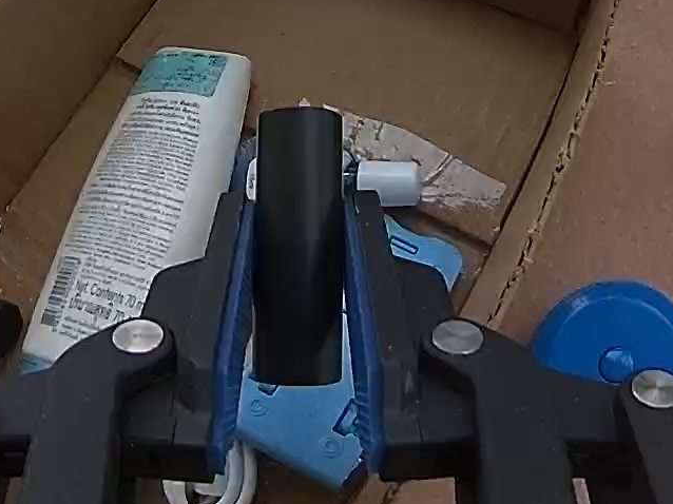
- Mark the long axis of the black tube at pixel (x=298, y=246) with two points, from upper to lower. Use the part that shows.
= (x=303, y=106) and (x=292, y=385)
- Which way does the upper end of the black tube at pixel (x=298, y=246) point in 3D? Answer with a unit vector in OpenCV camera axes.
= [0.03, -1.00, -0.02]
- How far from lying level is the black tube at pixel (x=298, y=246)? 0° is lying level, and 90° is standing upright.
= 16 degrees.
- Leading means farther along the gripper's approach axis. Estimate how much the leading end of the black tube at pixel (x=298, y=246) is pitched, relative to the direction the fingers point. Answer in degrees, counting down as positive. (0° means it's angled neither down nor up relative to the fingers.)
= -58
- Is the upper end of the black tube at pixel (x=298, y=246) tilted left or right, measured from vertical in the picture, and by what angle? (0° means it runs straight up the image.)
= Right by 2 degrees.
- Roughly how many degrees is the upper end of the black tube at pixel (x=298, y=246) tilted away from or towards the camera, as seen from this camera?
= Towards the camera by 1 degree.
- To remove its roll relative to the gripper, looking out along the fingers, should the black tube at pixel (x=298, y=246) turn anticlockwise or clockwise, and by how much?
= Turn it anticlockwise by 3 degrees.
